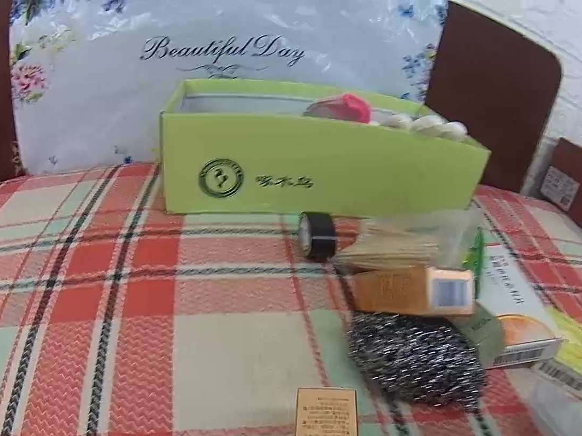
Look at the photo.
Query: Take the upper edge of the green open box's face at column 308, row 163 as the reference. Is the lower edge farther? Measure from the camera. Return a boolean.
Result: True
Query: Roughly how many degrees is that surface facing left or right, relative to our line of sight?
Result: Right by 11°
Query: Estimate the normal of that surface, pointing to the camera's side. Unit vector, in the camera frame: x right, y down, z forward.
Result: (0.14, 0.51, -0.85)
